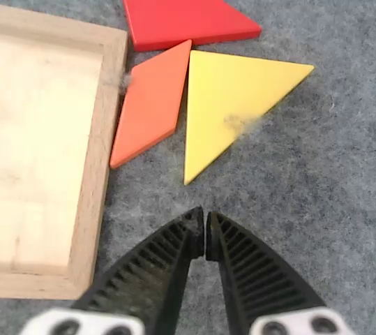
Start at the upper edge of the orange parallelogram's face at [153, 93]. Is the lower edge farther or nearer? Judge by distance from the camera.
Nearer.
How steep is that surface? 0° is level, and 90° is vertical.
7°.
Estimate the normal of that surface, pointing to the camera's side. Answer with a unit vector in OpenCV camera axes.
[0.17, -0.26, -0.95]
